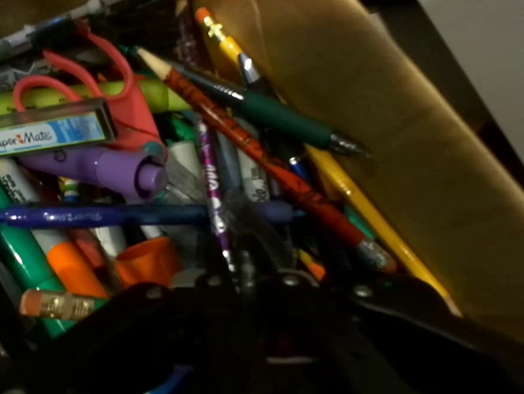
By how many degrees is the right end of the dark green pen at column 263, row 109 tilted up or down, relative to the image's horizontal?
26 deg down.
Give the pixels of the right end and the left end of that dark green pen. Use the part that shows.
column 367, row 159 and column 164, row 62
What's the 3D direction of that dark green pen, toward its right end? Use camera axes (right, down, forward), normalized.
(0.88, 0.47, 0.06)
